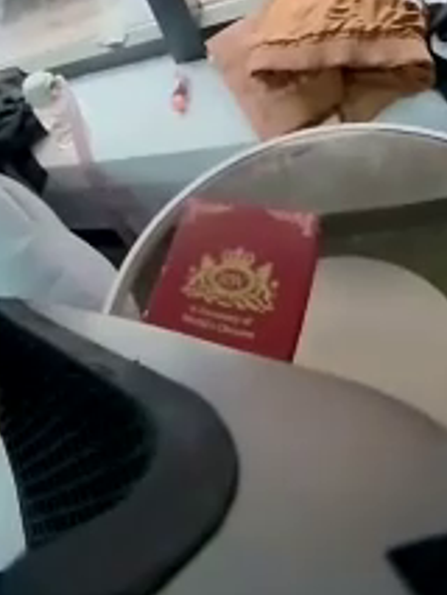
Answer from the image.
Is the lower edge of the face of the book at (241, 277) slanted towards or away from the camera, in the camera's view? towards
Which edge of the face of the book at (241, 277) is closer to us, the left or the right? right
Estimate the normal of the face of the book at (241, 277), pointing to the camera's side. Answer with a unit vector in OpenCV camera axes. x=-0.21, y=-0.34, z=-0.92
